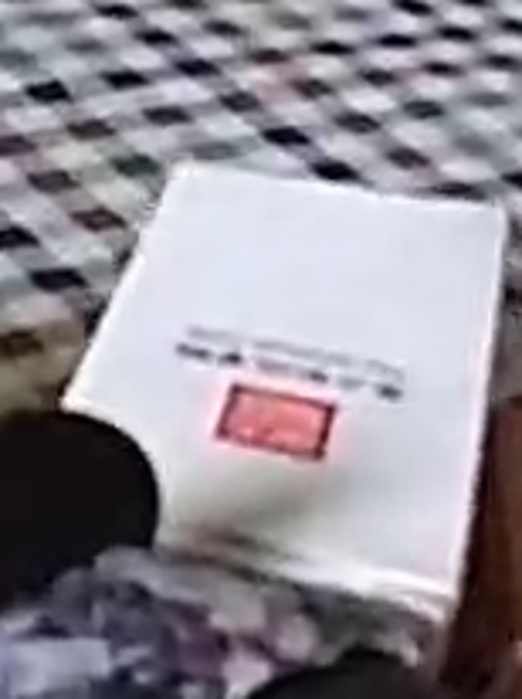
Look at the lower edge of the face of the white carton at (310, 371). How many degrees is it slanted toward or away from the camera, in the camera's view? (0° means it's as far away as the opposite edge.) Toward by 58°
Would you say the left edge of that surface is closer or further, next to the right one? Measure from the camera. Closer
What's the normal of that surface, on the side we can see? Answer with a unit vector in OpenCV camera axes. [0.11, -0.84, -0.53]
